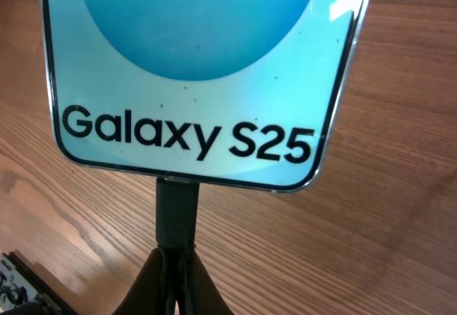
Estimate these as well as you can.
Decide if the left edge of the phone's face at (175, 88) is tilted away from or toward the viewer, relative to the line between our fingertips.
Away from the viewer
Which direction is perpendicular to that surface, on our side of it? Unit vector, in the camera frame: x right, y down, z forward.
[-0.03, 0.33, -0.94]
